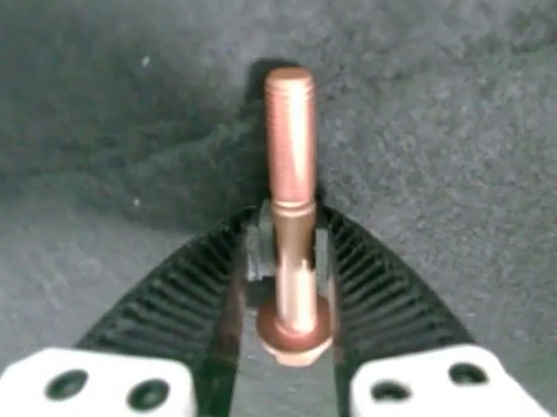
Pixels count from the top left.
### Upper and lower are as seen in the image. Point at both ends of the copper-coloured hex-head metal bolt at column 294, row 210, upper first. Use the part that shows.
column 291, row 66 and column 296, row 366

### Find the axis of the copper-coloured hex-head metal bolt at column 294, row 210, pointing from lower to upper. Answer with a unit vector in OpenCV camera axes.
x=-0.03, y=-0.88, z=-0.48

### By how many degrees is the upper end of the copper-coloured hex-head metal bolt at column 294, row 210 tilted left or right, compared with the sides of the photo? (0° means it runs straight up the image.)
left by 1 deg

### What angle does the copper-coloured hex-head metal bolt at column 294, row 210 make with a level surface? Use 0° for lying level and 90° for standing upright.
8 deg

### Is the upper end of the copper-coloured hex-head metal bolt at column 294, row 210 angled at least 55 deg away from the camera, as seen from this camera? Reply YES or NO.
NO

